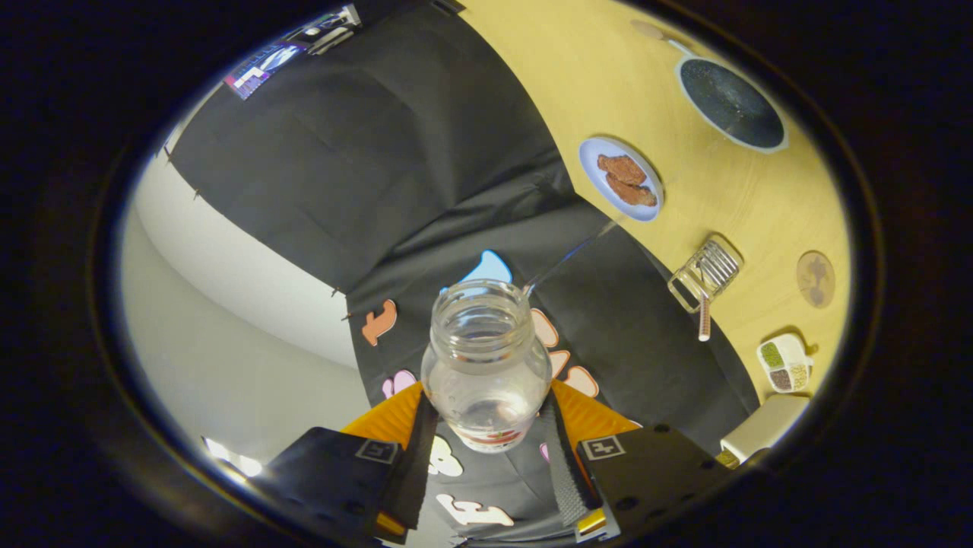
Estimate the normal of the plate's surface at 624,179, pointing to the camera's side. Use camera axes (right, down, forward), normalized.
(-0.80, 0.57, 0.18)
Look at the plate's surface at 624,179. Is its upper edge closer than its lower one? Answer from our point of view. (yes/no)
yes
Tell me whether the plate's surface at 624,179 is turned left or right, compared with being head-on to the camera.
left
